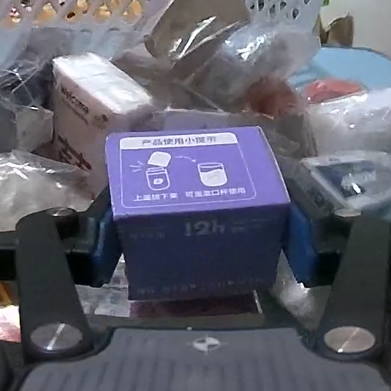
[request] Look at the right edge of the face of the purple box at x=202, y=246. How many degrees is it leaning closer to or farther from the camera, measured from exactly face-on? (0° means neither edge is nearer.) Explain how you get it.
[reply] Normal (right, down, forward): (0.08, 0.66, -0.75)
Result: 7 degrees farther.
